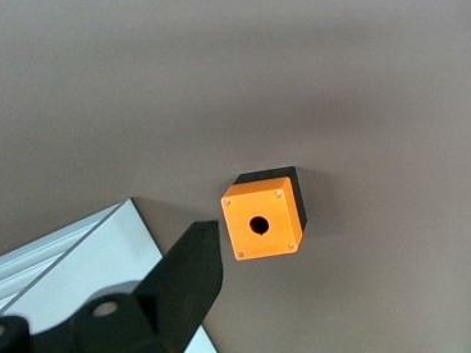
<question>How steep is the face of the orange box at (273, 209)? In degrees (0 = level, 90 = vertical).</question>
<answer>1 deg</answer>
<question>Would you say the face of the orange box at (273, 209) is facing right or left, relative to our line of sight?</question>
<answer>left</answer>
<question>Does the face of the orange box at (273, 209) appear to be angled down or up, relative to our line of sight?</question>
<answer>down</answer>
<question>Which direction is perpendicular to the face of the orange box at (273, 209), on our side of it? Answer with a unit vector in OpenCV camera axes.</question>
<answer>(-0.30, 0.39, -0.87)</answer>
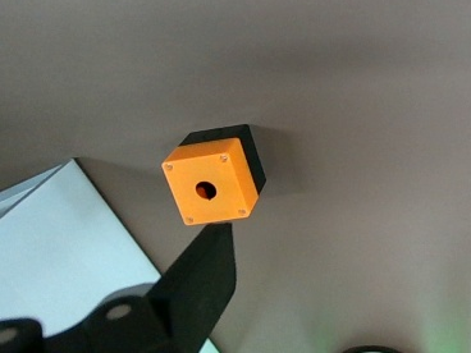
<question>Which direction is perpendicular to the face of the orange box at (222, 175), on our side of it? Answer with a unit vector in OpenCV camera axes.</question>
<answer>(-0.31, 0.53, -0.79)</answer>
